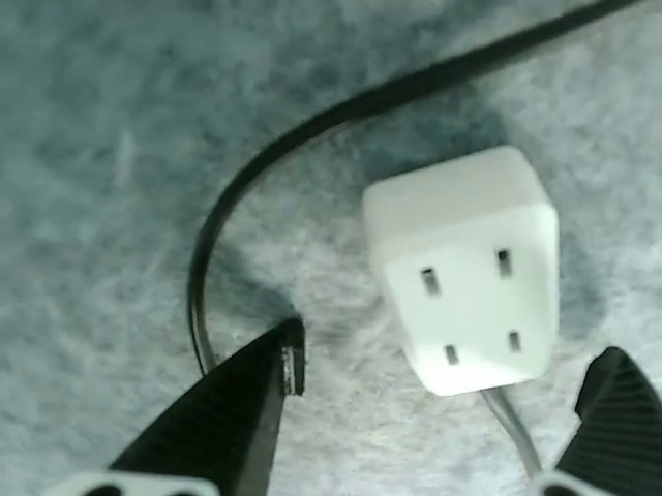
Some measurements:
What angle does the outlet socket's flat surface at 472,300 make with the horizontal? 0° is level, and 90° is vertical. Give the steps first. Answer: Normal (right, down, forward): x=-0.05, y=0.62, z=-0.78
Up: x=-0.06, y=0.61, z=-0.79
Result: 1 deg
